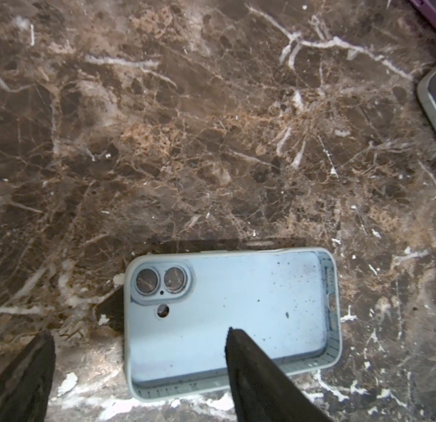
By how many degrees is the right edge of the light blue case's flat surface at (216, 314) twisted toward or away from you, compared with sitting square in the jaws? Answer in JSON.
{"direction": "away", "degrees": 12}
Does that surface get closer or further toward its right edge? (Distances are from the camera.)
further
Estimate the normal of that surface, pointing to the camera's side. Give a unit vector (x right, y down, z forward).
(0.51, -0.07, -0.86)
